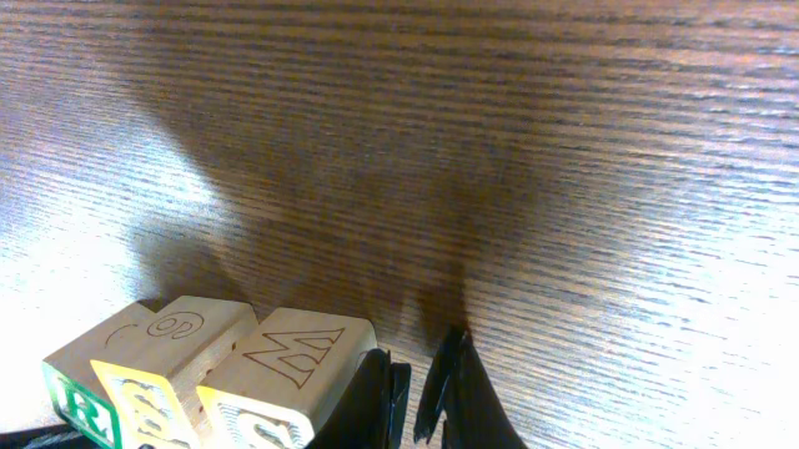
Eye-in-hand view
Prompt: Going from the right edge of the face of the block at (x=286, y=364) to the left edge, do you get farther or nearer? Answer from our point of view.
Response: Farther.

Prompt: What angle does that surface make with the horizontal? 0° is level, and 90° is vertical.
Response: 86°.

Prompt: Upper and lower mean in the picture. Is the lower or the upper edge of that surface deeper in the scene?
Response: Upper.

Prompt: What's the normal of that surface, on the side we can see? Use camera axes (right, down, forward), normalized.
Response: x=-0.09, y=-0.89, z=-0.46

